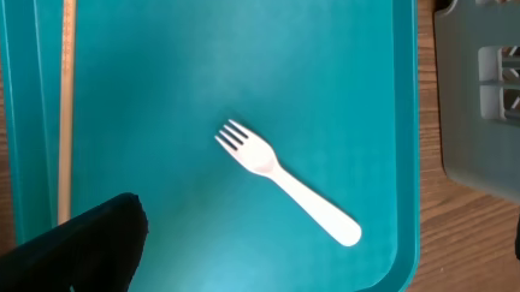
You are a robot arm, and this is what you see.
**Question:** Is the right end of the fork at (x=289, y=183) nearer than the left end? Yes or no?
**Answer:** no

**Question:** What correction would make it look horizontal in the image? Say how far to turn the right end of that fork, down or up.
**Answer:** turn it up by 40°

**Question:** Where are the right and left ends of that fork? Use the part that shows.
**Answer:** (x=358, y=241) and (x=222, y=127)

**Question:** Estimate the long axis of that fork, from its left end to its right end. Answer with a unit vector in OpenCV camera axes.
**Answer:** x=0.73, y=0.62, z=0.29

